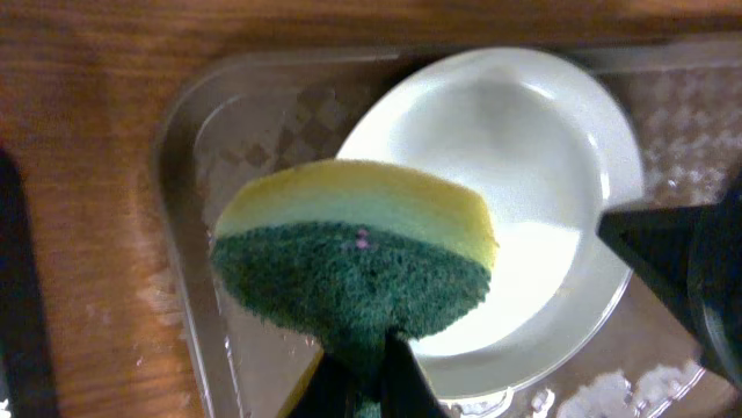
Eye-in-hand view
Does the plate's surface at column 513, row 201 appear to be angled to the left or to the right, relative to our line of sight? To the right
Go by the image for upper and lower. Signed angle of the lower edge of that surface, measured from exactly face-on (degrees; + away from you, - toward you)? 16
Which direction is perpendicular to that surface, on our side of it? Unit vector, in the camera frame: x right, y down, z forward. (0.23, 0.25, -0.94)
